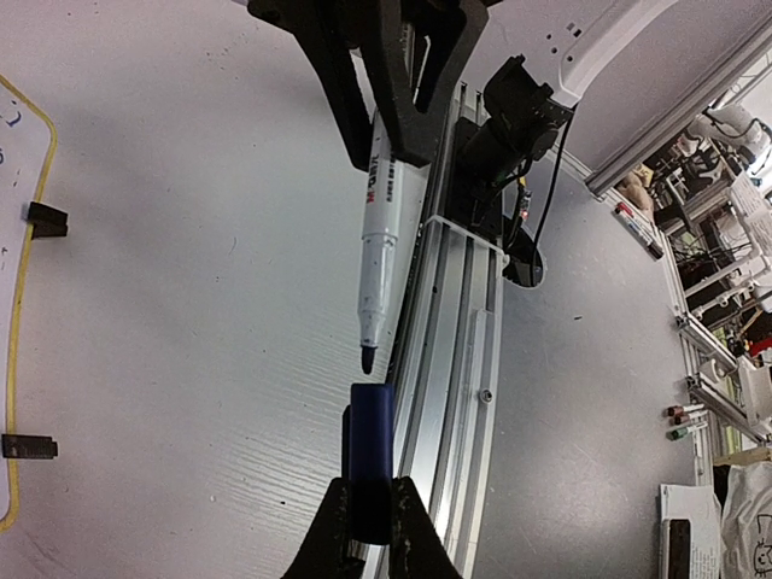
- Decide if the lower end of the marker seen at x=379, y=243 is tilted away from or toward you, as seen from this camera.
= Toward
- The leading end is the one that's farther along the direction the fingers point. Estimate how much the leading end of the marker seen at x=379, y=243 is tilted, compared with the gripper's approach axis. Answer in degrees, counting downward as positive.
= -54
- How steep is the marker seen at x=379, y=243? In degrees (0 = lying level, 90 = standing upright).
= 20 degrees
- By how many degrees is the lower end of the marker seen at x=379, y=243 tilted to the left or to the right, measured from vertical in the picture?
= 5 degrees left
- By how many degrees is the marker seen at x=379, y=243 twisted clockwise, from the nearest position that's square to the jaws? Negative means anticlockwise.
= 6
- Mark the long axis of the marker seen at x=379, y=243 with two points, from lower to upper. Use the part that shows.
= x=368, y=373 and x=389, y=113
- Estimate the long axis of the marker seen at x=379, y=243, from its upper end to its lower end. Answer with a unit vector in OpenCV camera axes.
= x=-0.07, y=0.98, z=-0.16
